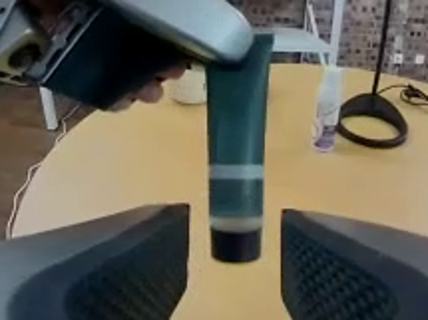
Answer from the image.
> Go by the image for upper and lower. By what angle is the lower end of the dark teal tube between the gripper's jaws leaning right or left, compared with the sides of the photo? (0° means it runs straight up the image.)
1 deg left.
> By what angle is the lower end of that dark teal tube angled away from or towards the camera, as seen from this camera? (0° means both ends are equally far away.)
5 deg away from the camera.
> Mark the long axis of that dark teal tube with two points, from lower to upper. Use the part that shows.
[235, 263] and [239, 31]
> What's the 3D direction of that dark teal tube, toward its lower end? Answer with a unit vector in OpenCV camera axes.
[-0.02, 0.99, 0.12]
